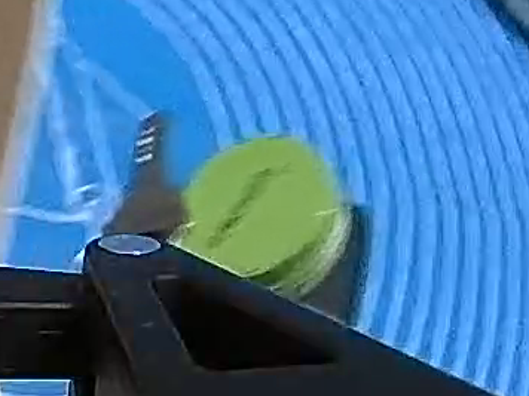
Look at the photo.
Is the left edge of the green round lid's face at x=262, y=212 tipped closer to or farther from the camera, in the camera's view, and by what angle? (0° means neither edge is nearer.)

20° farther from the camera.

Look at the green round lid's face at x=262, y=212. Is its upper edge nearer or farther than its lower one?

Farther.

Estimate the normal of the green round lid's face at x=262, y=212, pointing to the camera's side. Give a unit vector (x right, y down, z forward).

x=-0.28, y=-0.57, z=-0.77

